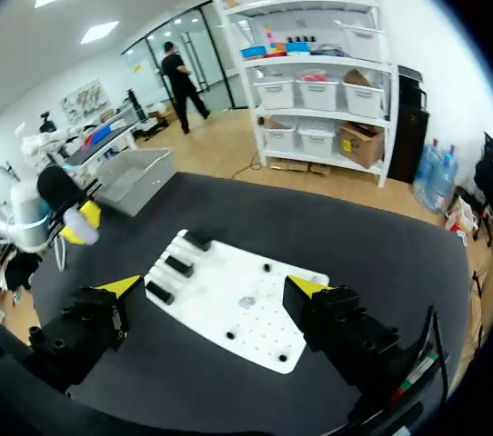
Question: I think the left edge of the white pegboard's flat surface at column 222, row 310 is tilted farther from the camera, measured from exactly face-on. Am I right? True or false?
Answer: True

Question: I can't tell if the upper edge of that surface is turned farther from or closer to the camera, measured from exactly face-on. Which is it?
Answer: Farther

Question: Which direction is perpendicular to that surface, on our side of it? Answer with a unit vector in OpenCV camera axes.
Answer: x=-0.17, y=-0.66, z=-0.73

